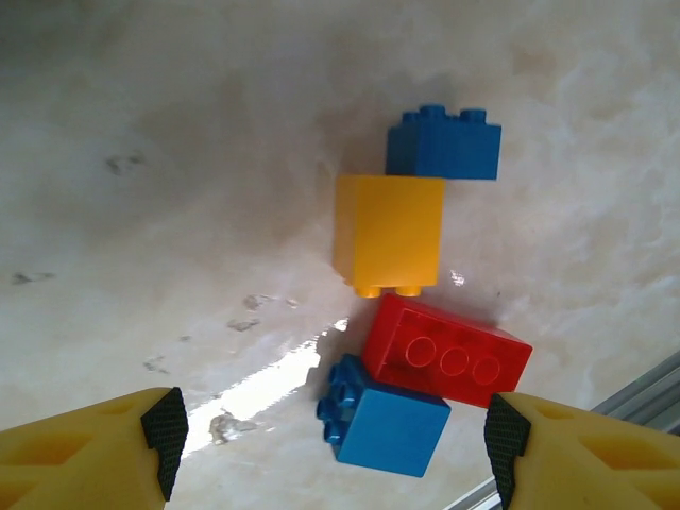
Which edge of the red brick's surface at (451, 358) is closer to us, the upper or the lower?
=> The upper edge
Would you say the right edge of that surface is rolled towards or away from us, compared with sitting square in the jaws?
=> Away
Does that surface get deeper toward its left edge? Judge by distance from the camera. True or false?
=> False
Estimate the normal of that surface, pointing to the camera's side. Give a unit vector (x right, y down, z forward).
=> (0.20, 0.16, -0.97)
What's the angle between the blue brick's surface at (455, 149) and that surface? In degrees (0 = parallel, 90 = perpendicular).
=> 2 deg
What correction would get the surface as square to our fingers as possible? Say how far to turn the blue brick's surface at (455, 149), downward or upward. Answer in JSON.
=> {"turn": "down", "degrees": 15}
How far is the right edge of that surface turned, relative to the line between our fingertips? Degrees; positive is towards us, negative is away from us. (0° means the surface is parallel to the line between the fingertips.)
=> -12
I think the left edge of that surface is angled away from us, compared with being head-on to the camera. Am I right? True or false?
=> False
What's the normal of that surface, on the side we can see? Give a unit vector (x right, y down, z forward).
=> (0.22, 0.19, -0.96)
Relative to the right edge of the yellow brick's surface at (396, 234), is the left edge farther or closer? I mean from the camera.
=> Closer
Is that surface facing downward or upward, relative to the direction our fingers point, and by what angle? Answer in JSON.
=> {"direction": "up", "degrees": 14}
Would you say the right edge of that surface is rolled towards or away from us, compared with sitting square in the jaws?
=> Away
